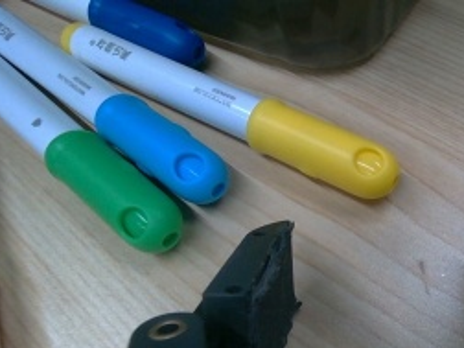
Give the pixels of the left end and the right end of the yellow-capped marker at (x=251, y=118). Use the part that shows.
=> (x=62, y=34) and (x=396, y=182)
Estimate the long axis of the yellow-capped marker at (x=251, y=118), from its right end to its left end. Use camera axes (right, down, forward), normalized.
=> x=-0.74, y=-0.38, z=0.55
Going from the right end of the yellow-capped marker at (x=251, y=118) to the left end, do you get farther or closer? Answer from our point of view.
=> farther
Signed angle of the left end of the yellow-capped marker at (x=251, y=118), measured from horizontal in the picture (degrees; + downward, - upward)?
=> -24
